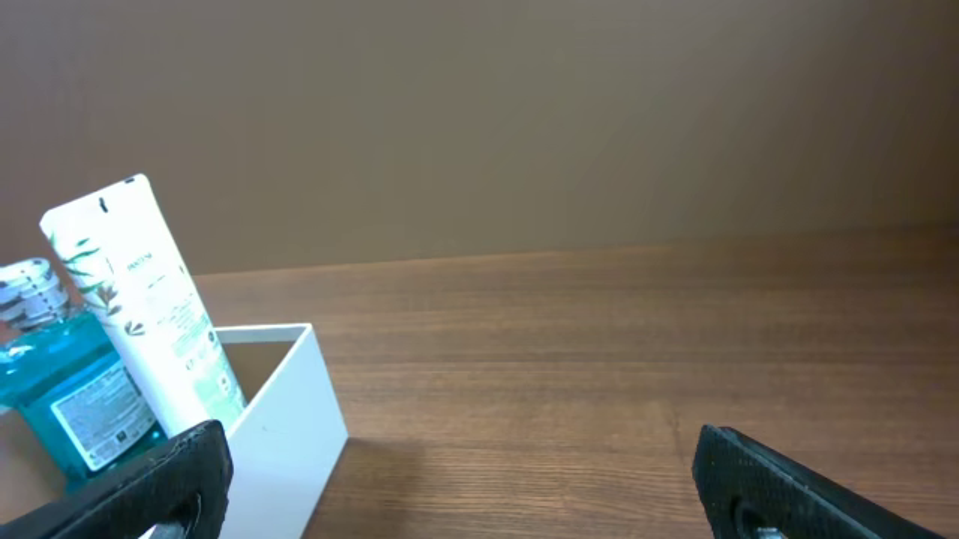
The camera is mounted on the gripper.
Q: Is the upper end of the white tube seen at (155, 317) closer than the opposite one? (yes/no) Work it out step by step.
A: Ends: upper (87, 189); lower (218, 434)
Axis, lower to upper (right, down, forward): (-0.24, -0.91, -0.35)
Result: yes
